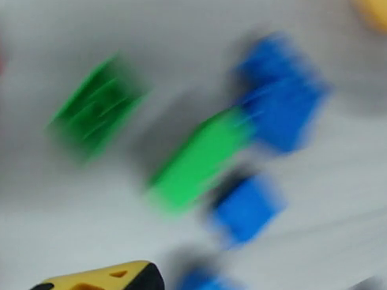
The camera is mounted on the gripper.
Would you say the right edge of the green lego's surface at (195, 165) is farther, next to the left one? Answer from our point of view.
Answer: yes
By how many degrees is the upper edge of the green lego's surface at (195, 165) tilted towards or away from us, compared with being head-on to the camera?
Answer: away by 1 degree
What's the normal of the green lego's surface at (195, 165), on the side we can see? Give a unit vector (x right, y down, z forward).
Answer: x=0.38, y=-0.07, z=-0.92
